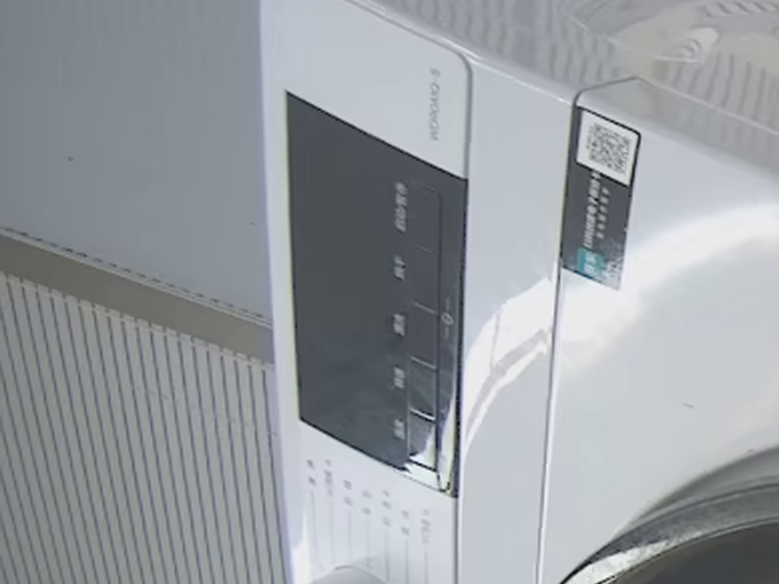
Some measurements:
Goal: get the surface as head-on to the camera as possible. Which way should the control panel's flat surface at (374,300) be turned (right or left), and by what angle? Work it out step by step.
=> Normal (right, down, forward): (-0.64, 0.27, -0.72)
Result: Turn it 43° right.
